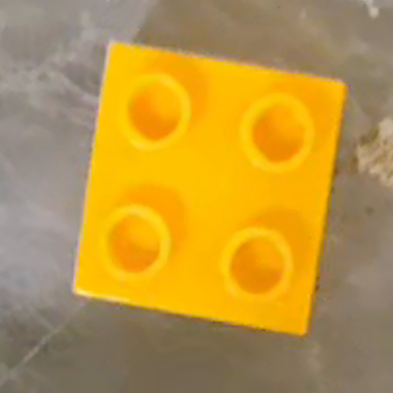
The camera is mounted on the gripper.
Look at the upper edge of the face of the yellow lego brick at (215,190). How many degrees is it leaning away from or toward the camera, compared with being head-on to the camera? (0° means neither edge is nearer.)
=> Away by 2°
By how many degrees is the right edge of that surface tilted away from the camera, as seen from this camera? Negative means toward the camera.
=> -3
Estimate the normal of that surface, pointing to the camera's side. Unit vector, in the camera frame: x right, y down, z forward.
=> x=-0.06, y=-0.04, z=-1.00
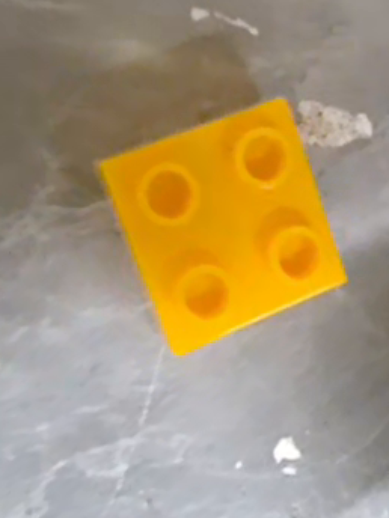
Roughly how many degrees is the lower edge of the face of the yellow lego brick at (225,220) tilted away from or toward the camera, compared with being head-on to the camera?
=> Away by 3°
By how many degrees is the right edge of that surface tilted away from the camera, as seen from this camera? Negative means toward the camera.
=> 6
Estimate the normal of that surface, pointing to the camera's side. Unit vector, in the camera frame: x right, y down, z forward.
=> x=0.08, y=0.08, z=-0.99
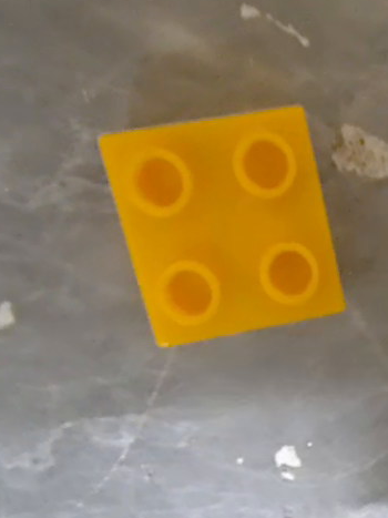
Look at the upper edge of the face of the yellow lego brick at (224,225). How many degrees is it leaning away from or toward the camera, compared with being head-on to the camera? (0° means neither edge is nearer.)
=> Toward by 2°
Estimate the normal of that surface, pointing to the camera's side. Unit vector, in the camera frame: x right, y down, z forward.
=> x=-0.10, y=0.08, z=-0.99
